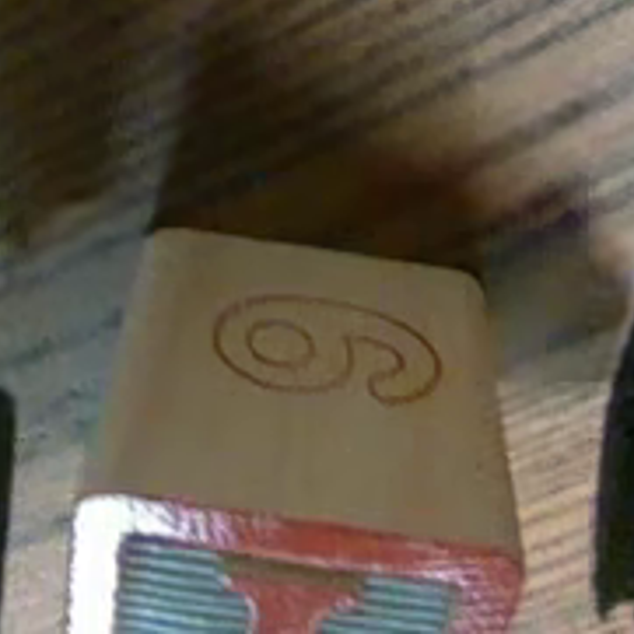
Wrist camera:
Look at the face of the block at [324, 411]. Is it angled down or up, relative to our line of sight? up
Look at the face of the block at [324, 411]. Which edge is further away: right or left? right
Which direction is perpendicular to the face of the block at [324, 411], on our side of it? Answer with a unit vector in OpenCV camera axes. x=0.15, y=-0.75, z=-0.64
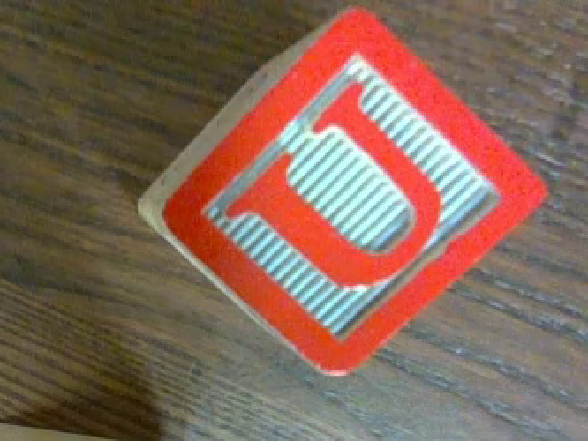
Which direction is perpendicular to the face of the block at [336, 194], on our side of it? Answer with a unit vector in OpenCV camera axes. x=0.32, y=0.06, z=-0.95
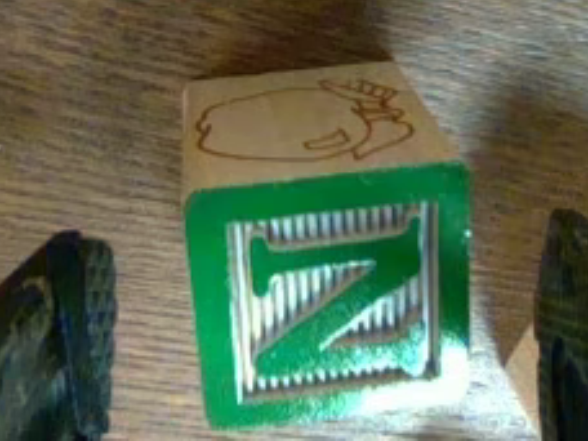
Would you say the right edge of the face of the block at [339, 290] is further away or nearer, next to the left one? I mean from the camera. further away
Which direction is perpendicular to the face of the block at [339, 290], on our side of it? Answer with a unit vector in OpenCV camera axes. x=0.10, y=0.42, z=-0.90
